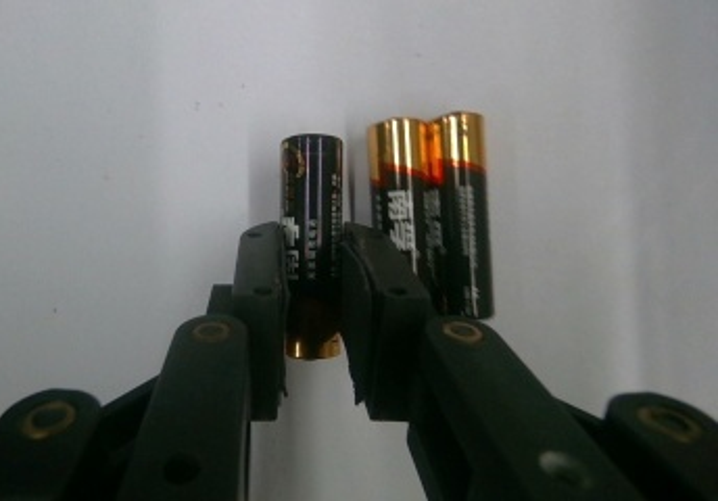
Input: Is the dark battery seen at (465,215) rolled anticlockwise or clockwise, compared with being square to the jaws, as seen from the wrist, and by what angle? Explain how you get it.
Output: Ends: upper (458,111); lower (471,318)
Axis, lower to upper (right, down, forward): x=-0.05, y=-1.00, z=0.01
Fingers: x=-0.18, y=-0.31, z=0.93
Result: 3° anticlockwise
